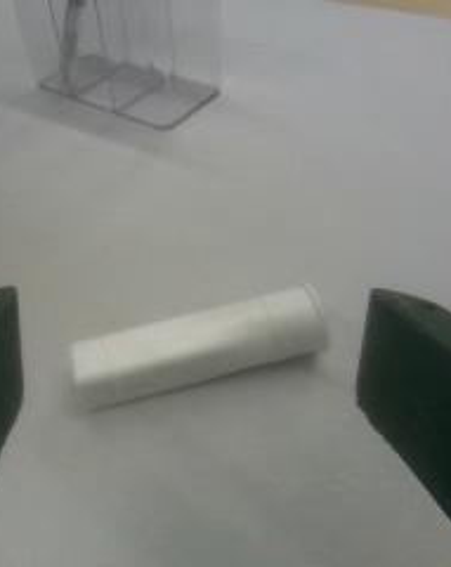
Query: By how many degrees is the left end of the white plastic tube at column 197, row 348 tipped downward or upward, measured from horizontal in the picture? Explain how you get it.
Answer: Ends: left column 75, row 382; right column 322, row 313
Result: Downward by 16 deg.
